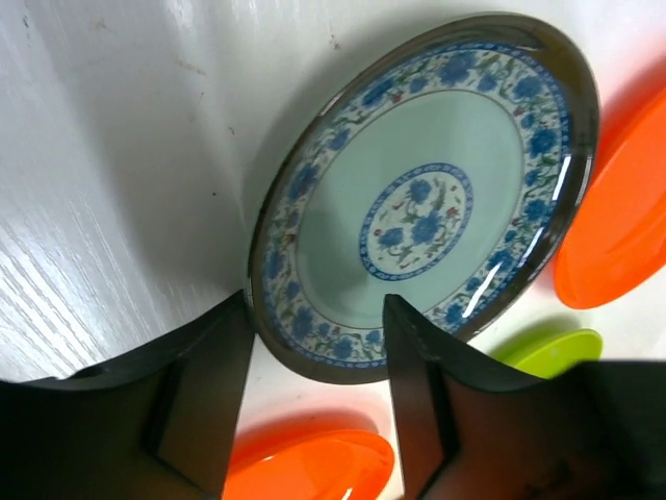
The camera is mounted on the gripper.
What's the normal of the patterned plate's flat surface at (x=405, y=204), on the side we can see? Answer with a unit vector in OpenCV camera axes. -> (0.41, 0.55, -0.73)
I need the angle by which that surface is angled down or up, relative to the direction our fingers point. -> 13° up.
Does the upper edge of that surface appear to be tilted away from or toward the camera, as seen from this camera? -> Toward the camera.
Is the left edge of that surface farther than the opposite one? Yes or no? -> No.
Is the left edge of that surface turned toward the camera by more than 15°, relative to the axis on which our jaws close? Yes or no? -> Yes.
